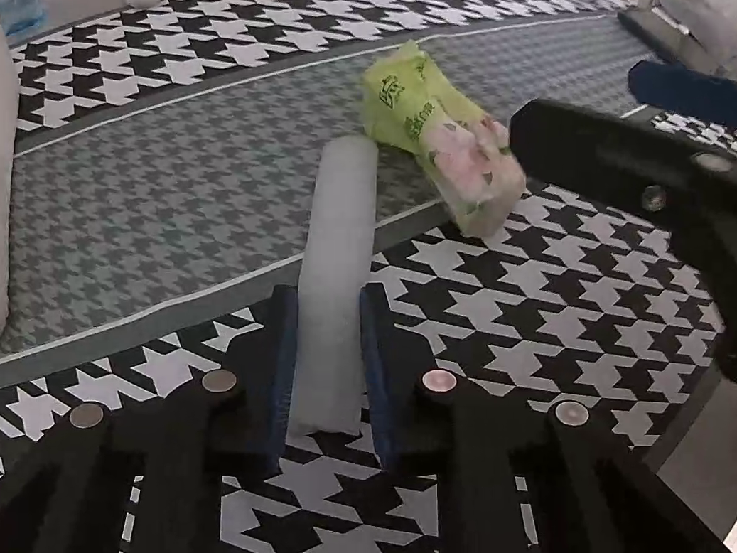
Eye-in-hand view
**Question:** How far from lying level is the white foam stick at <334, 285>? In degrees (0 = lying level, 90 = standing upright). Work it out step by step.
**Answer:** Ends: upper <349, 135>; lower <317, 435>
Axis, lower to upper (right, down, forward): x=0.05, y=-0.89, z=0.44
Up: x=0.13, y=-0.50, z=-0.86
Result: 4°

